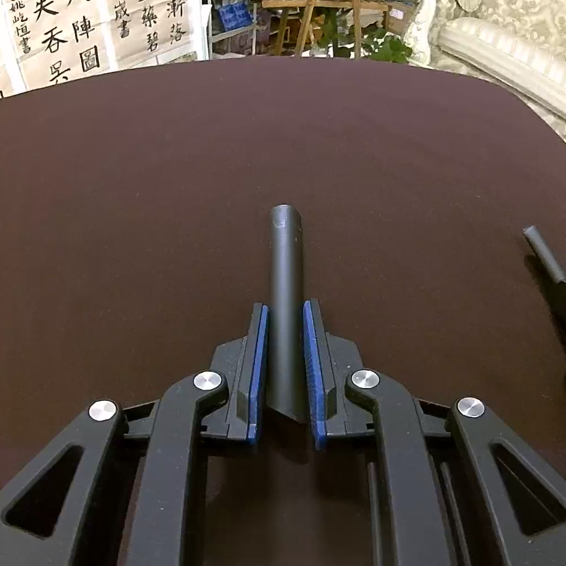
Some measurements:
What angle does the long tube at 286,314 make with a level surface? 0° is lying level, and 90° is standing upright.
3°
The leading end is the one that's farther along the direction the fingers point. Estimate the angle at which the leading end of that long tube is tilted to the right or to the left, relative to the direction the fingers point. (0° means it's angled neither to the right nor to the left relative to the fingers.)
1° right
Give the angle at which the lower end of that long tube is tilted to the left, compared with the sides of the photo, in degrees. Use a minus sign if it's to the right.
0
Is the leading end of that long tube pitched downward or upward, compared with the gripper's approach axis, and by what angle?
31° up
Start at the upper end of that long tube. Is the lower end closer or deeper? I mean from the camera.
Closer
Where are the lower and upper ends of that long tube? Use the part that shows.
285,423 and 286,204
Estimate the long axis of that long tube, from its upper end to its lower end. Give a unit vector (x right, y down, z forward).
(-0.01, 0.82, -0.57)
